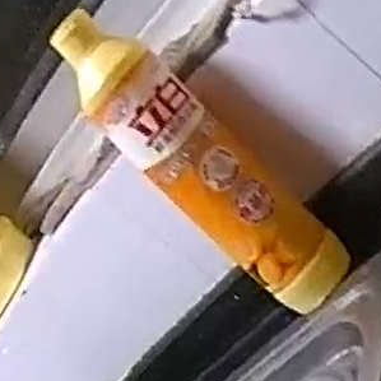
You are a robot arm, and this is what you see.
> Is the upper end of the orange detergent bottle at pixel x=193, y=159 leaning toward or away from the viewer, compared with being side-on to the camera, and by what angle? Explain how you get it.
Ends: upper x=62, y=21; lower x=332, y=292
Axis, lower to upper (right, down, forward): x=-0.74, y=-0.67, z=-0.05
Result: Toward by 2°.
